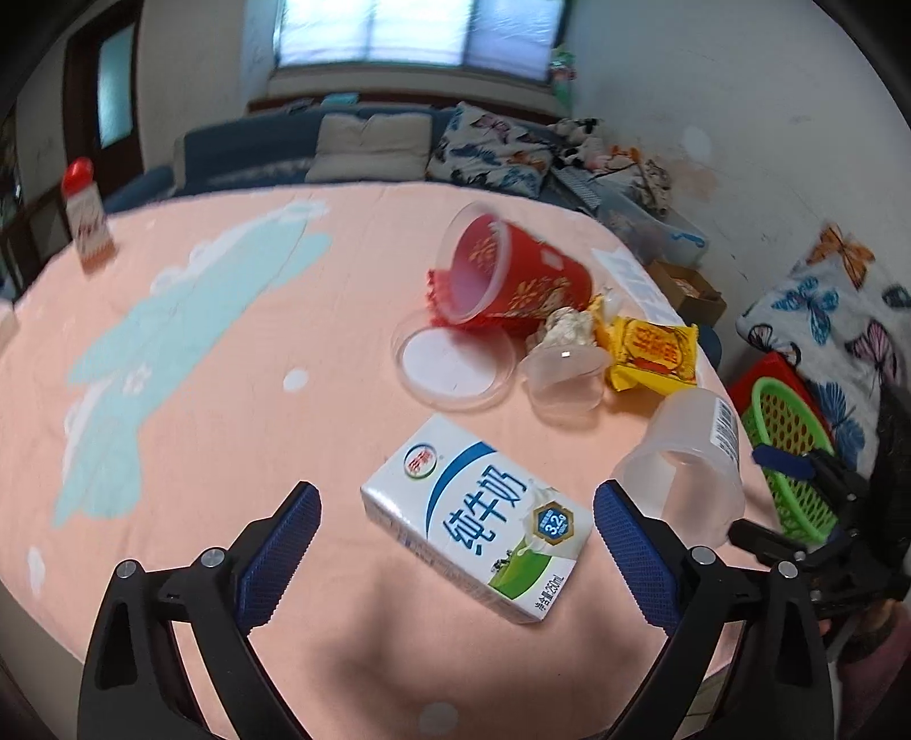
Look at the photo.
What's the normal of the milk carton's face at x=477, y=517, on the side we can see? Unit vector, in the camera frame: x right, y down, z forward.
[0.13, -0.68, -0.72]

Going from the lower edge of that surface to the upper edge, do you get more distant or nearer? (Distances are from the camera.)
More distant.

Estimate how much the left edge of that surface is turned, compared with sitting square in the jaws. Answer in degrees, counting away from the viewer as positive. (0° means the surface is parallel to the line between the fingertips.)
-7

